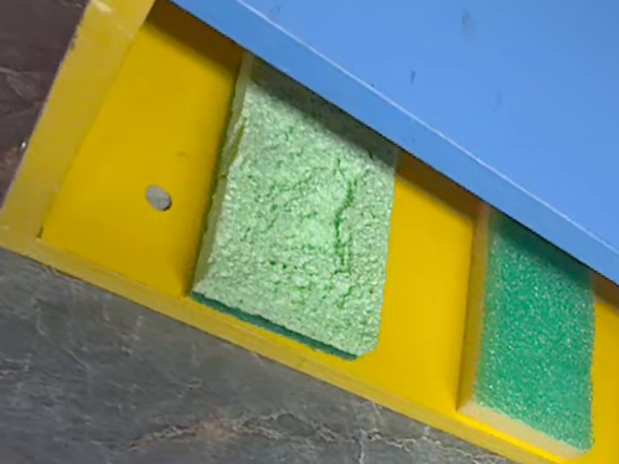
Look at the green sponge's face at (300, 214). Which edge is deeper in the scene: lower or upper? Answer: The upper edge.
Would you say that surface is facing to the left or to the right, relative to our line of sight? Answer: To the right.
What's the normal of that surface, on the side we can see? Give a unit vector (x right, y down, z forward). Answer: [0.45, -0.47, -0.76]
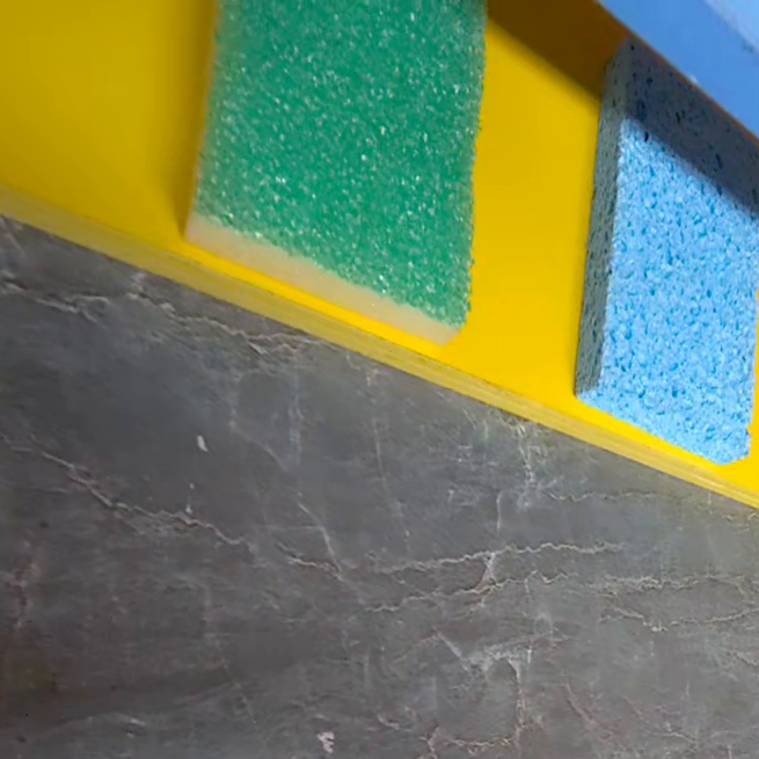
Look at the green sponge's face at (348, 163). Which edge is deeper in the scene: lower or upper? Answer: The upper edge.
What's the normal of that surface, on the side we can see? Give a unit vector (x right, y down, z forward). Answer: [0.39, -0.30, -0.87]
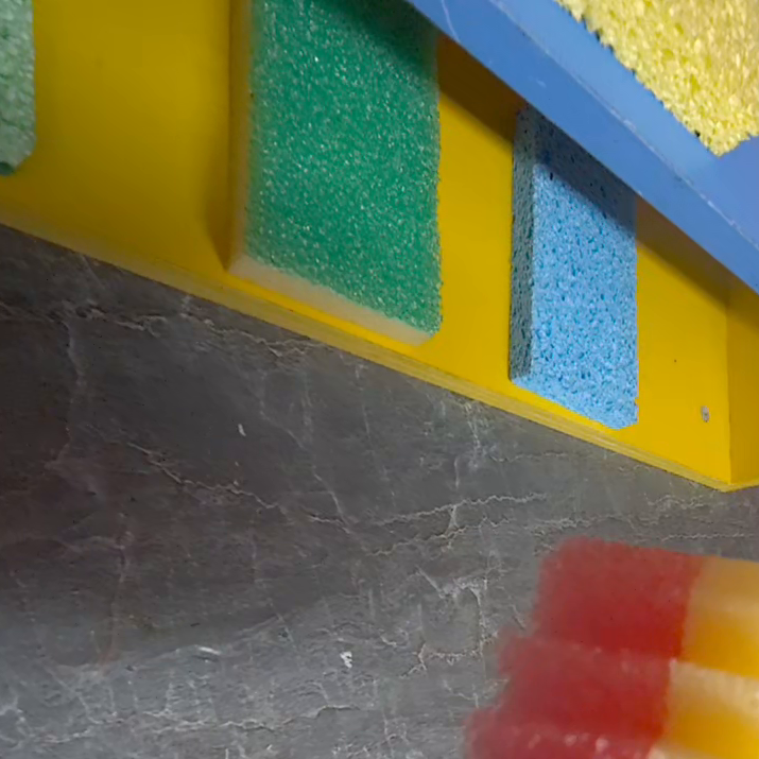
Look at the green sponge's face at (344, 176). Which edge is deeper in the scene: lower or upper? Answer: The upper edge.
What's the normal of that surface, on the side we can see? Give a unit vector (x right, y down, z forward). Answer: [0.53, -0.27, -0.80]
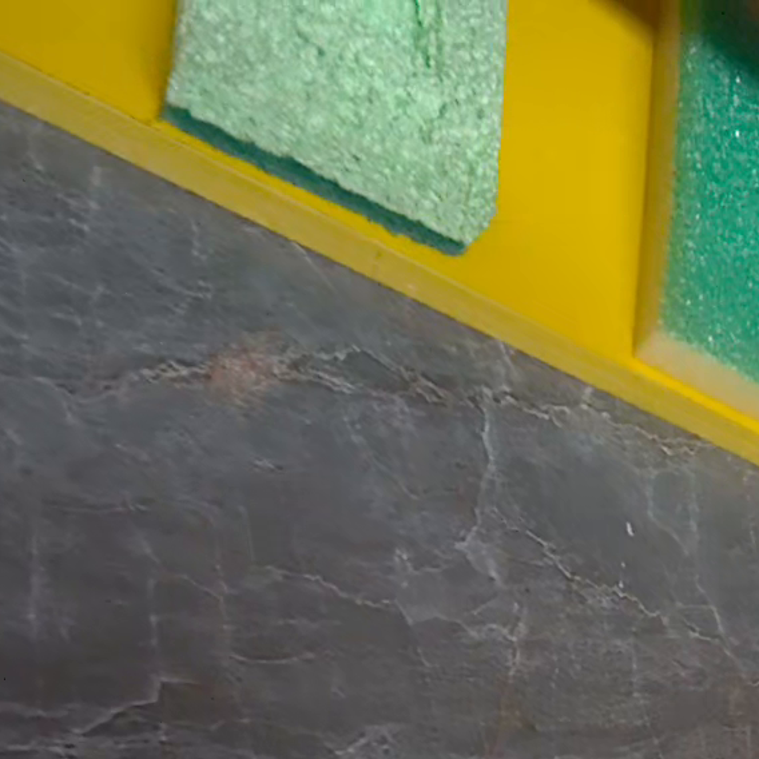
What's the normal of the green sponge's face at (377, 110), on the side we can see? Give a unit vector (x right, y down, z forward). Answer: [0.32, -0.41, -0.85]
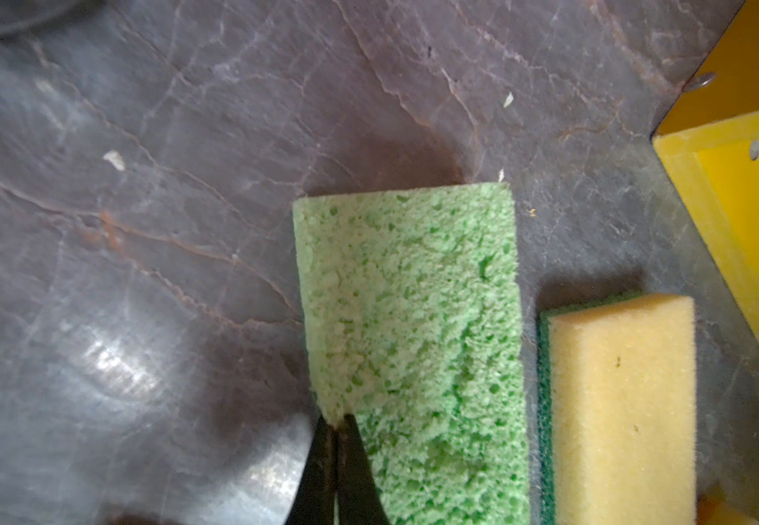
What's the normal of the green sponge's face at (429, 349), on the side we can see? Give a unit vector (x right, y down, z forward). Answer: [0.30, 0.04, -0.95]
